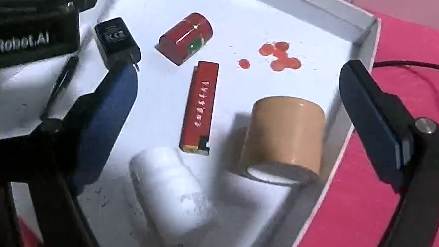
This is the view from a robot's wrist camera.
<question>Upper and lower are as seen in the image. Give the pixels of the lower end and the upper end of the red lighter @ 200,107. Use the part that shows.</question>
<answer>193,153 and 206,61</answer>
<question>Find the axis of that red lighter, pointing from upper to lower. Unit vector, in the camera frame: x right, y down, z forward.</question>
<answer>(-0.08, 0.89, -0.45)</answer>
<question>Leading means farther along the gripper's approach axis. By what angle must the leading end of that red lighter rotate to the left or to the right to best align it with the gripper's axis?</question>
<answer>turn it 3 degrees left</answer>
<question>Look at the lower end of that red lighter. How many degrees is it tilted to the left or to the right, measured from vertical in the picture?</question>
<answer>8 degrees left</answer>
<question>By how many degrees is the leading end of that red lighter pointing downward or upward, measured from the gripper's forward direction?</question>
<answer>21 degrees up</answer>
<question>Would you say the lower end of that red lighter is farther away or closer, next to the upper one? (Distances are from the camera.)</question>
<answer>closer</answer>
